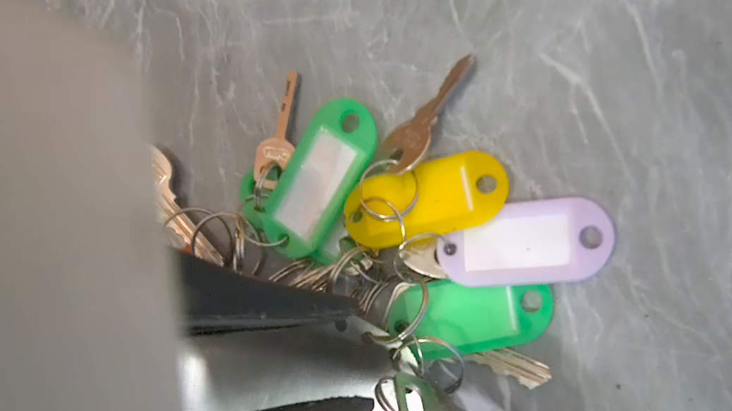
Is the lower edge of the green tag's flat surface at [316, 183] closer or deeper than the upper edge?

closer

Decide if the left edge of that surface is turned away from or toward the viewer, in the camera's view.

away

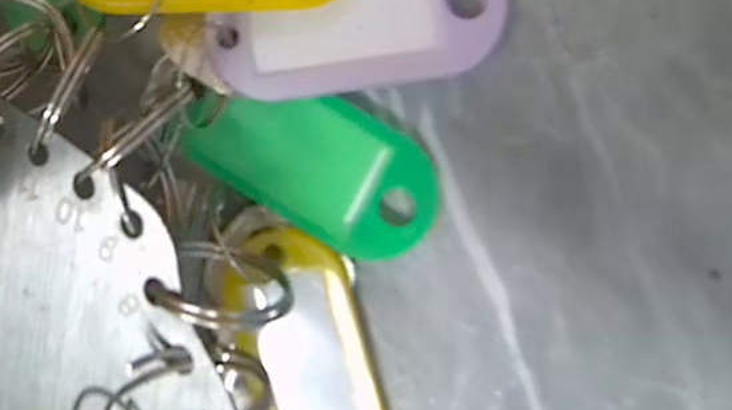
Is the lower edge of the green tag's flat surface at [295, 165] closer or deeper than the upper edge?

deeper

